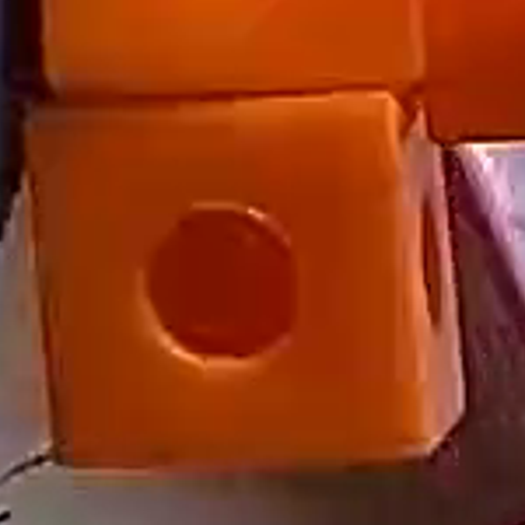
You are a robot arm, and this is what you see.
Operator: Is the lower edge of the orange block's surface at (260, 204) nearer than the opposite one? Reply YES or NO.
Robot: NO
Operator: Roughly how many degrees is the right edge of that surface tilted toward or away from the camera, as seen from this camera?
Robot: toward the camera by 6°
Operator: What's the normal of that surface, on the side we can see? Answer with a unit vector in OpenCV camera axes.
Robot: x=-0.10, y=0.17, z=-0.98
